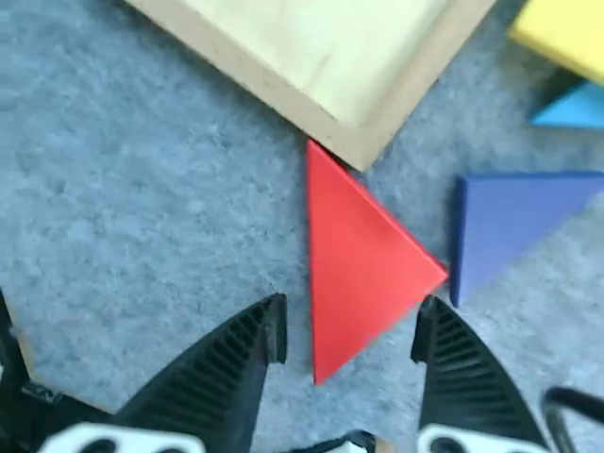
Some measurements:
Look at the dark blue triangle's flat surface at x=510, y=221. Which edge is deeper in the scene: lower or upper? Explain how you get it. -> Normal (right, down, forward): x=-0.08, y=0.36, z=-0.93
Result: lower
